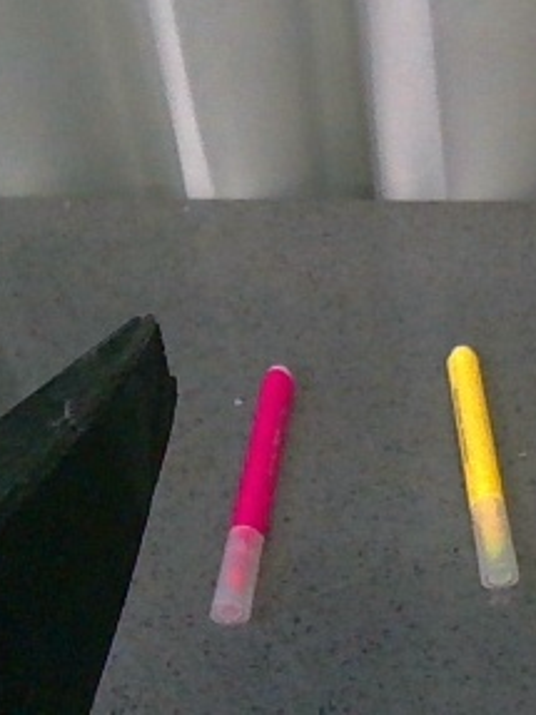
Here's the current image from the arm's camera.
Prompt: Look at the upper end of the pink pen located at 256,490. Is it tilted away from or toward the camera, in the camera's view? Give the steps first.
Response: Ends: upper 282,367; lower 228,623
Axis, lower to upper (right, down, forward): (0.15, -0.69, 0.71)
Result: Away

